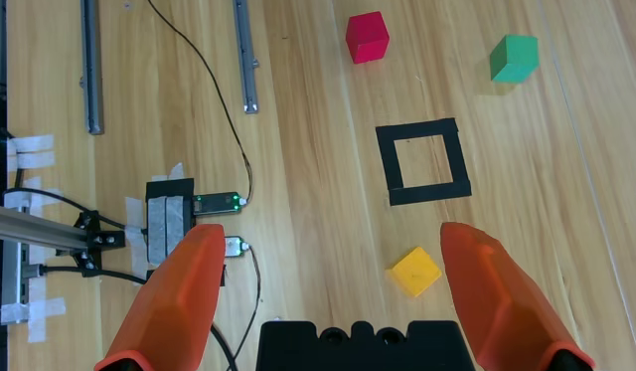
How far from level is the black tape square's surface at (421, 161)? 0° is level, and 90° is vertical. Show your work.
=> Normal (right, down, forward): x=0.04, y=-0.26, z=-0.96
Up: x=0.04, y=-0.26, z=-0.96
Result: 0°
